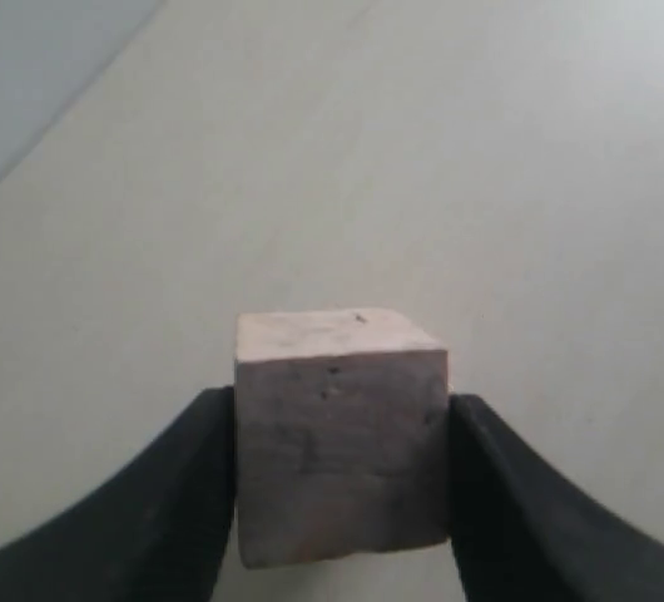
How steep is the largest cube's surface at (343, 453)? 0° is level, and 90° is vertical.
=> 21°
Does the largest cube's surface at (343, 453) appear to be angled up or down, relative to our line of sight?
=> down
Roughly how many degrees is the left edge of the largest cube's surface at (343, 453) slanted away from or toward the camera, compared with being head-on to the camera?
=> toward by 8°
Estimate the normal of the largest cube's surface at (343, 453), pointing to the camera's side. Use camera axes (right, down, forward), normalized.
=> [0.11, 0.11, -0.99]
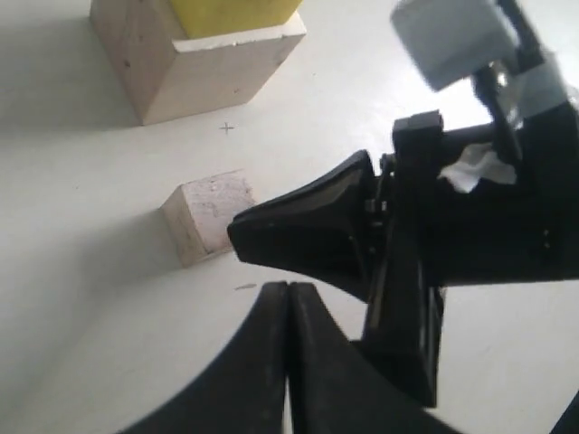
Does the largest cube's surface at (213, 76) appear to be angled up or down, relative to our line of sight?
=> down
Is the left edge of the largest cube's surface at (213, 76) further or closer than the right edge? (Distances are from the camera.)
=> closer
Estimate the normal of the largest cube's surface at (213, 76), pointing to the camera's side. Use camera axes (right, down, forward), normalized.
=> [0.42, 0.90, -0.05]
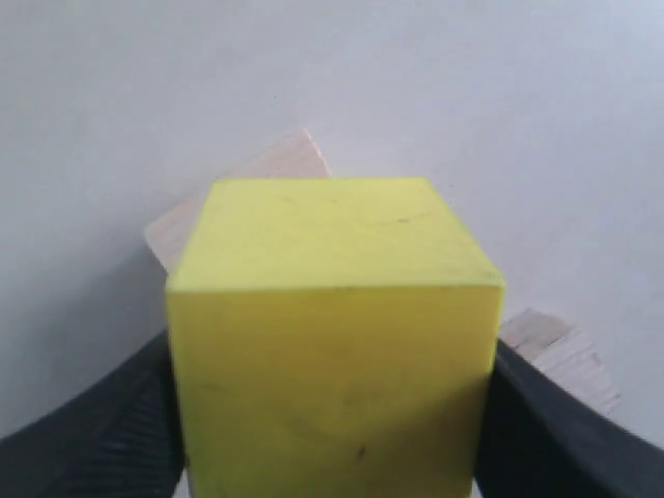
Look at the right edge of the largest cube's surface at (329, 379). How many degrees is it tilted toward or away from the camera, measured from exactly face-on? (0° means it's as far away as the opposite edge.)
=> away by 6°
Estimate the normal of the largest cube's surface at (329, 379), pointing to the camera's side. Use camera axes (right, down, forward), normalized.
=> [0.08, 0.44, -0.90]
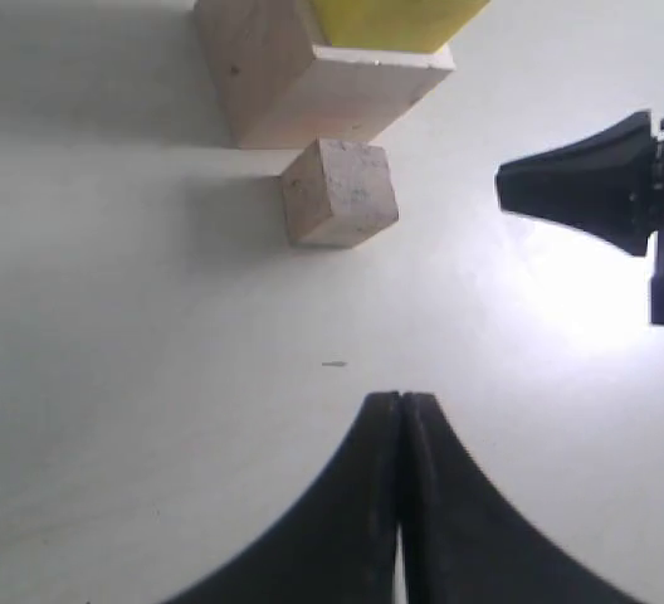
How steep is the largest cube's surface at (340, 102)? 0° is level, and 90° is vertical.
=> 90°
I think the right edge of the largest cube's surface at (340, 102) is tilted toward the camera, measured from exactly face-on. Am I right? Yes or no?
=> no
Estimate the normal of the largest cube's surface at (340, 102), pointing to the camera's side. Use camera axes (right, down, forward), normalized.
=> [0.29, 0.95, -0.14]
